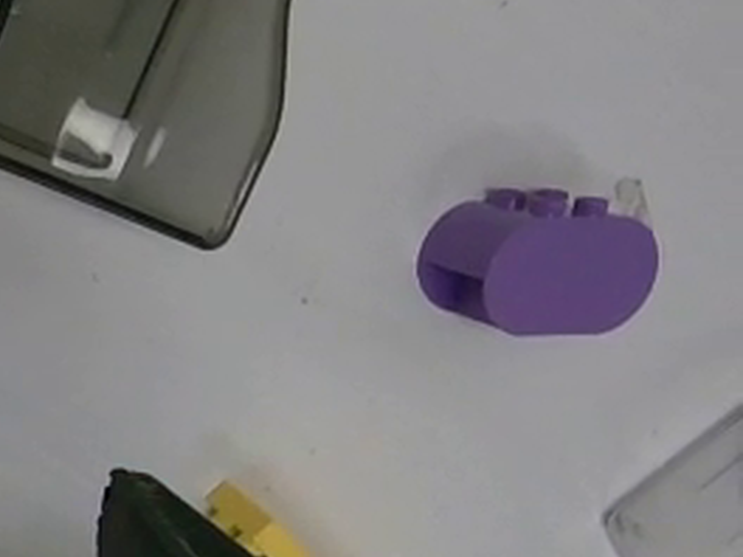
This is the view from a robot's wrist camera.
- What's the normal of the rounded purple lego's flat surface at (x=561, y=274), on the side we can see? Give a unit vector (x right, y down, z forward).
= (0.56, 0.24, -0.79)
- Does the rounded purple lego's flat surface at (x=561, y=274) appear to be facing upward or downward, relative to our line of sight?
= Down.
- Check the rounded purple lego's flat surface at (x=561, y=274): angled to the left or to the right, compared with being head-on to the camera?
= Right.
